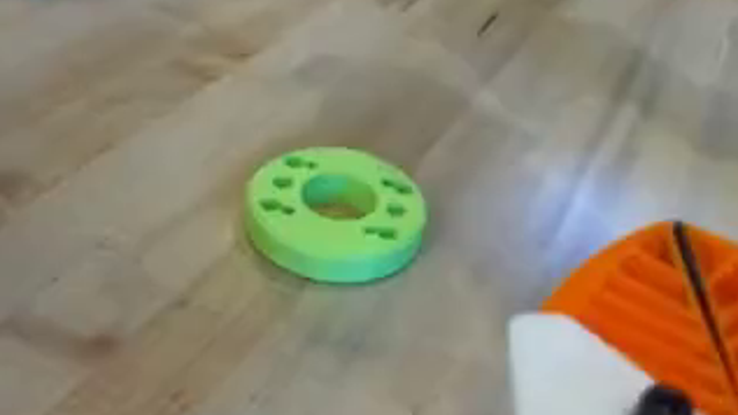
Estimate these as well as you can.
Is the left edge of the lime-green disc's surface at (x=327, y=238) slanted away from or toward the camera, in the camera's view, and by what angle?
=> 8° toward
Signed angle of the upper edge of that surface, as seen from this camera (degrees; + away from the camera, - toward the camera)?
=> 48
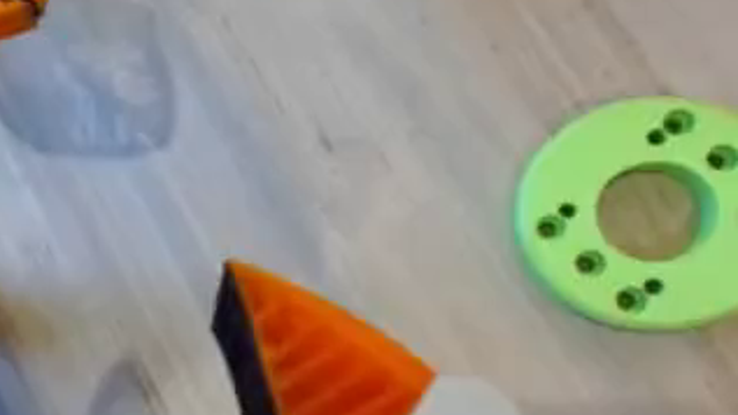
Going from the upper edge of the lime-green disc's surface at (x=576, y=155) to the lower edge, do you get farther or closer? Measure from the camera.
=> closer
